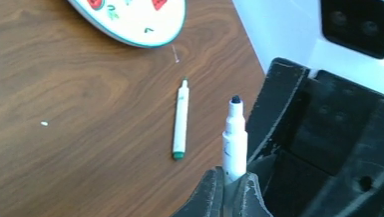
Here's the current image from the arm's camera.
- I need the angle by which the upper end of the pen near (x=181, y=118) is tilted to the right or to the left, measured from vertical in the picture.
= to the right by 5°
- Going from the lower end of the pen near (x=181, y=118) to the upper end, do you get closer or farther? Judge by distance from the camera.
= farther
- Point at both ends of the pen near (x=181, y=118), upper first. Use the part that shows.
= (x=184, y=78) and (x=178, y=159)
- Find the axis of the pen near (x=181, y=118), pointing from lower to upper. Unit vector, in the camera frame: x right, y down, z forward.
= (0.06, -0.86, 0.51)
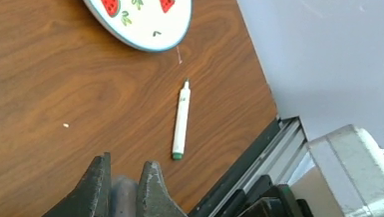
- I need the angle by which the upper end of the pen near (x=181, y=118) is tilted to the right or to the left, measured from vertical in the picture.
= to the right by 7°
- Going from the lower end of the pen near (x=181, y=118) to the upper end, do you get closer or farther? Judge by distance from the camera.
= farther
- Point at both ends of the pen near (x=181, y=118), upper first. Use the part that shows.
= (x=186, y=78) and (x=177, y=159)
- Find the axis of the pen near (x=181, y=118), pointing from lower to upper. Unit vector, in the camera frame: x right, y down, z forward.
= (0.09, -0.88, 0.47)
